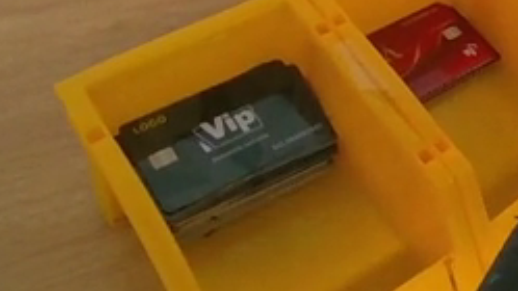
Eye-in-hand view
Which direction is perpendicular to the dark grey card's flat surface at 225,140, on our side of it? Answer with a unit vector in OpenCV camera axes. [0.02, -0.47, -0.88]
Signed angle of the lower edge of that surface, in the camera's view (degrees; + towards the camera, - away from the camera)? 28
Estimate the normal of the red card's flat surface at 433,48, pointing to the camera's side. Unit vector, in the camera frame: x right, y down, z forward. [-0.02, -0.50, -0.87]
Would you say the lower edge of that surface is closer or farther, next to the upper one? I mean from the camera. Closer
